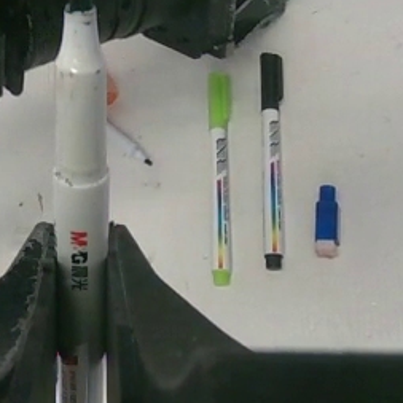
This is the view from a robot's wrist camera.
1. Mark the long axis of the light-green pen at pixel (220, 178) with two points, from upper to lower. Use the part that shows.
(218, 72) and (222, 285)
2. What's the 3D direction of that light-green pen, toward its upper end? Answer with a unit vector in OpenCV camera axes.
x=0.00, y=-0.95, z=0.31
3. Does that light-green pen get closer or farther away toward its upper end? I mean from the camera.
Farther away
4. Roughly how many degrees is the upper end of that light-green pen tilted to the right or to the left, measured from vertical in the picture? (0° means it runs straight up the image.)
1 degree to the left
